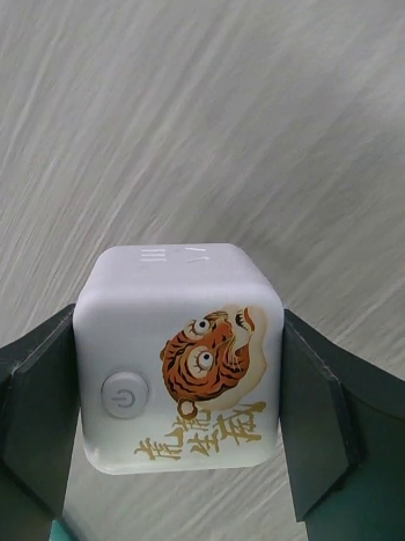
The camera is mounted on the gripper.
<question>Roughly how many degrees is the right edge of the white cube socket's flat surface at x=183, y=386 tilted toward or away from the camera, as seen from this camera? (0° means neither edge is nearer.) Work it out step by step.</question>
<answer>Normal (right, down, forward): x=0.09, y=0.18, z=-0.98
Result: 3 deg away from the camera</answer>
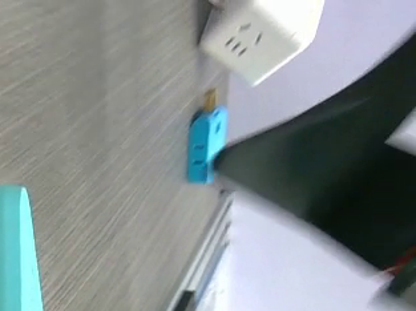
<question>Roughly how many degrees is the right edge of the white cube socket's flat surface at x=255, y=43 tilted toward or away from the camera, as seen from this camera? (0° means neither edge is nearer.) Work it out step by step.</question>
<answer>Normal (right, down, forward): x=-0.22, y=0.70, z=-0.68
Result: 12 deg toward the camera</answer>
